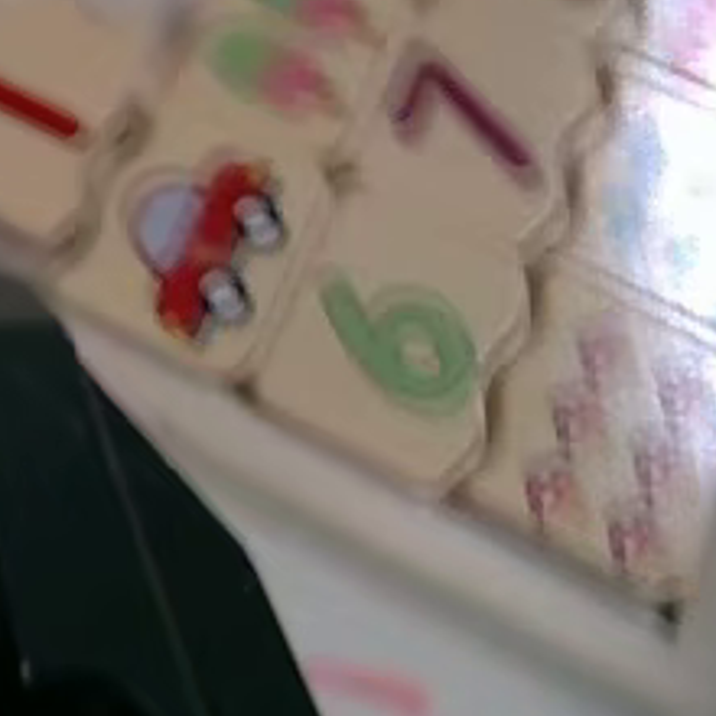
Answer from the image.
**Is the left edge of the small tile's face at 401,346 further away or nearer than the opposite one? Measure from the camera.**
nearer

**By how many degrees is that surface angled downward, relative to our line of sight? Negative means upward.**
-17

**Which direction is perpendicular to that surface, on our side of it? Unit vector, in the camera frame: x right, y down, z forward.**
[0.41, -0.26, -0.87]

